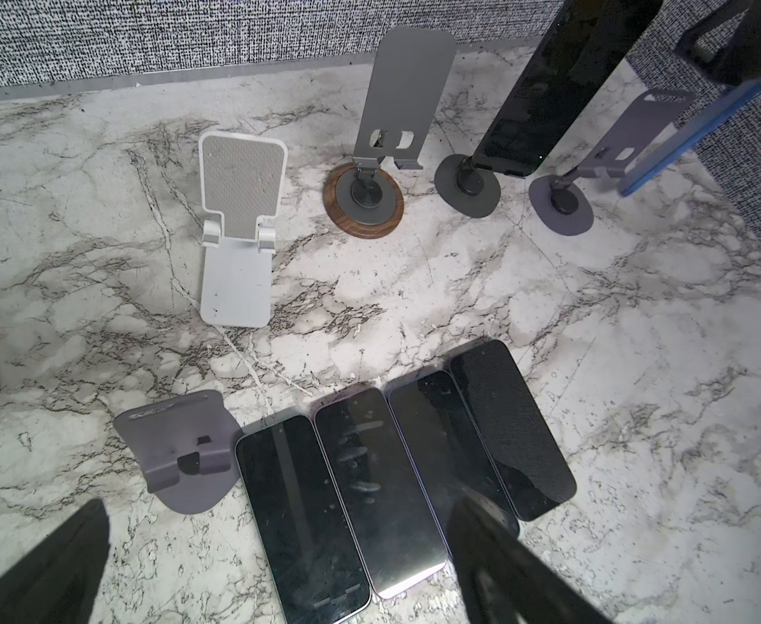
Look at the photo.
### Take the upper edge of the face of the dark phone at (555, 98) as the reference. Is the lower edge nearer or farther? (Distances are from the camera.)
Farther.

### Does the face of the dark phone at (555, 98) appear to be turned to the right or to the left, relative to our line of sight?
Right.

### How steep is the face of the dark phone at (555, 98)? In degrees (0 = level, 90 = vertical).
74°.

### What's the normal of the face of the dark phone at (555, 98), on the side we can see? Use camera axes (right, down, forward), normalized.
x=0.13, y=0.80, z=-0.59

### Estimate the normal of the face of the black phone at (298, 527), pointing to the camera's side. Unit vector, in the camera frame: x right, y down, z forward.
x=0.38, y=-0.32, z=-0.87

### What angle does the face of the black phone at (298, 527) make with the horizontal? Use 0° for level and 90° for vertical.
2°.

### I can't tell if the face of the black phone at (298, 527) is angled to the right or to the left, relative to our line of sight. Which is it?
Right.

